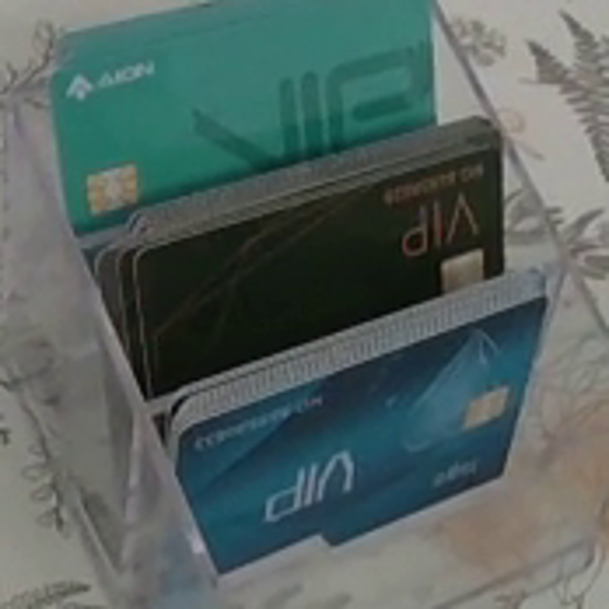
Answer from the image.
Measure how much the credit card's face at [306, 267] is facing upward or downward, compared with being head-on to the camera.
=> 18 degrees down
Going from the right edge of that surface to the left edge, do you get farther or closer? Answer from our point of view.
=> closer
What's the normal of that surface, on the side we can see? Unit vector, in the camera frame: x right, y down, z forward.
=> (0.56, 0.27, -0.78)
